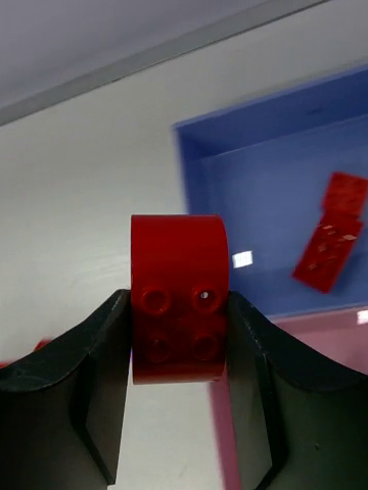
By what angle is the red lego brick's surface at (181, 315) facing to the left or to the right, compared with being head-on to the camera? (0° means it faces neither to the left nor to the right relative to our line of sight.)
Right by 5 degrees
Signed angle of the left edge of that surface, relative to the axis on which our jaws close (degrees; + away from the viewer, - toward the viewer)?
-5
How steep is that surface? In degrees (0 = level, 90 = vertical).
30 degrees
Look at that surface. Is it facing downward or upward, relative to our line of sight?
Down
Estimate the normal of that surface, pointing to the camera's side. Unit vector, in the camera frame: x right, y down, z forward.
(0.09, 0.12, -0.99)
